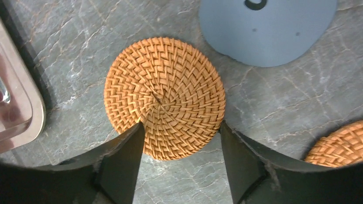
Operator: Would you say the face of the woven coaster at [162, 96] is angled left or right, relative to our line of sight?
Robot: left
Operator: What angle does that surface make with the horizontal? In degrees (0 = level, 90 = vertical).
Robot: 5°
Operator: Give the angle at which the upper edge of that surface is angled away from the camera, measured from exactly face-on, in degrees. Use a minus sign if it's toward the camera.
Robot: -5
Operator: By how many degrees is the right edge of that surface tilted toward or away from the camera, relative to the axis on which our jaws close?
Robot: 8° toward the camera
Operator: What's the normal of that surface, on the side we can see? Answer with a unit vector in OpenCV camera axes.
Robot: x=-0.15, y=0.11, z=-0.98
